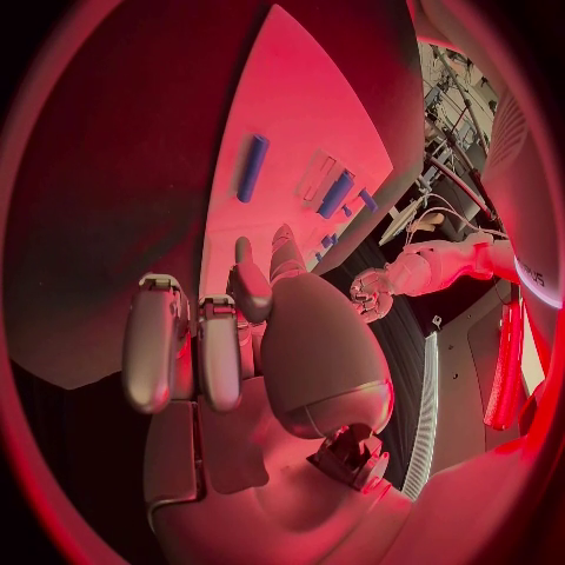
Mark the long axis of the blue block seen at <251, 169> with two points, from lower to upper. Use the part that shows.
<242, 202> and <262, 136>
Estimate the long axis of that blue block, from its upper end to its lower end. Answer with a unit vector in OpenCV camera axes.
[-0.43, 0.56, 0.71]
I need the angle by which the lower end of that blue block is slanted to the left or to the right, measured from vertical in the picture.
left by 17 degrees
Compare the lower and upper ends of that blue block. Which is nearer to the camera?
upper
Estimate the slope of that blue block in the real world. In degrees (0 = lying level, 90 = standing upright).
2 degrees
